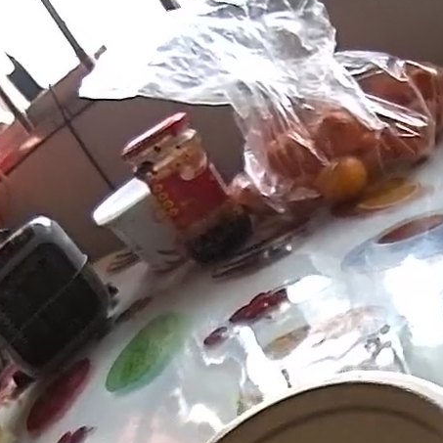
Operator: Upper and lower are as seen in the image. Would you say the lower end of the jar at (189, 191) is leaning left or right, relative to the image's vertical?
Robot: Right.
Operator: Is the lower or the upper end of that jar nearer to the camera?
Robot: The upper end.
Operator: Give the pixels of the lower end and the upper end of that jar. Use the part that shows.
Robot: (229, 255) and (150, 128)
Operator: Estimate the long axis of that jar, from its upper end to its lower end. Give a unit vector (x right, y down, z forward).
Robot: (0.50, 0.82, 0.26)
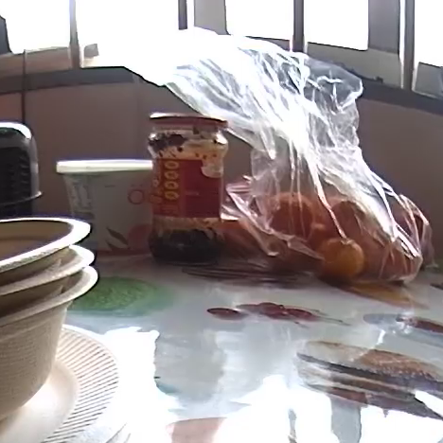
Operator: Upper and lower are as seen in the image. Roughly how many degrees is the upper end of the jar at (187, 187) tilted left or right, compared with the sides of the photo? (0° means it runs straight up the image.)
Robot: Right by 4 degrees.
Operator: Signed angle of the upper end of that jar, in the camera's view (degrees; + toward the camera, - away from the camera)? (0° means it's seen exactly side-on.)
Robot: 5
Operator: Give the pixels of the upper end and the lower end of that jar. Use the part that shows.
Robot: (191, 114) and (182, 262)
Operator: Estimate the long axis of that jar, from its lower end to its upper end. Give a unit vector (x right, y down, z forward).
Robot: (0.10, -0.99, -0.14)
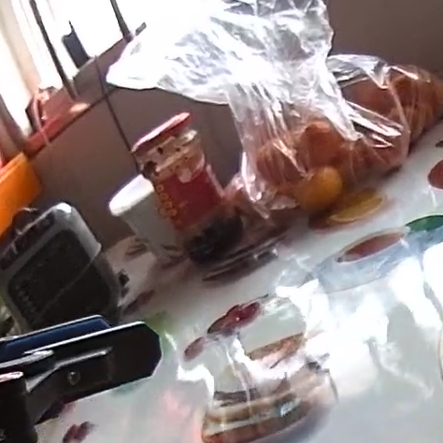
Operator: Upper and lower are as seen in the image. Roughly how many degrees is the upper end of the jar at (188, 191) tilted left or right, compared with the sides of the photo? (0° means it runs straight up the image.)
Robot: Left by 27 degrees.
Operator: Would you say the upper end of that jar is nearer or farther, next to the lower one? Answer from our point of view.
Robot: Nearer.
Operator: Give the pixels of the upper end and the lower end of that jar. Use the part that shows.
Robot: (157, 126) and (222, 254)
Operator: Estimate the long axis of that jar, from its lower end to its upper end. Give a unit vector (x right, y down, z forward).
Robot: (-0.49, -0.83, -0.25)
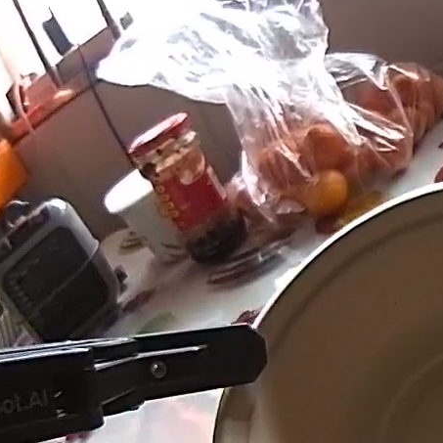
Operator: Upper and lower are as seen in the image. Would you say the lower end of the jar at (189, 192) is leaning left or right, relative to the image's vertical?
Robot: Right.
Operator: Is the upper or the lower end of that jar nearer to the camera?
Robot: The upper end.
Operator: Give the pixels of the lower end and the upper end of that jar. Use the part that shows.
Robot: (226, 257) and (155, 125)
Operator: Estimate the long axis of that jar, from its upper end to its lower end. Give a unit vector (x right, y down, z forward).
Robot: (0.49, 0.82, 0.30)
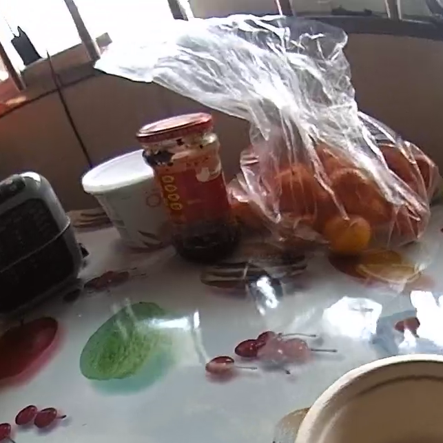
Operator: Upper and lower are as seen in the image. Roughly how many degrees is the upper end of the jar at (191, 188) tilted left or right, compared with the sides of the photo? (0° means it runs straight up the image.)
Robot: Left by 14 degrees.
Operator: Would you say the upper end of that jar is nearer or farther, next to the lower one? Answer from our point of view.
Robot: Nearer.
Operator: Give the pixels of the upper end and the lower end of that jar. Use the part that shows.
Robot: (172, 117) and (209, 262)
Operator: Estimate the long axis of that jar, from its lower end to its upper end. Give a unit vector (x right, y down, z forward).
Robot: (-0.17, -0.90, -0.41)
